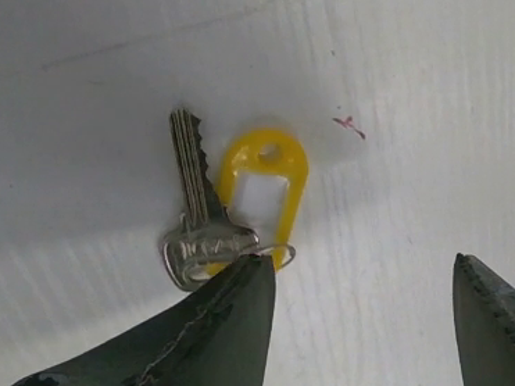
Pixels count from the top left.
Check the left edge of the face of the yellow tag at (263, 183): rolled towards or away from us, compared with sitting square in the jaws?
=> Towards
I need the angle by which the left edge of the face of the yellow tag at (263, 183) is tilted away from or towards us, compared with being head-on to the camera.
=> Towards by 14 deg
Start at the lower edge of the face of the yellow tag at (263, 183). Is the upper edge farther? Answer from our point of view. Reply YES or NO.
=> NO
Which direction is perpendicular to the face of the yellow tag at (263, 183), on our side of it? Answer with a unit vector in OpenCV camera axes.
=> [0.20, 0.53, -0.82]
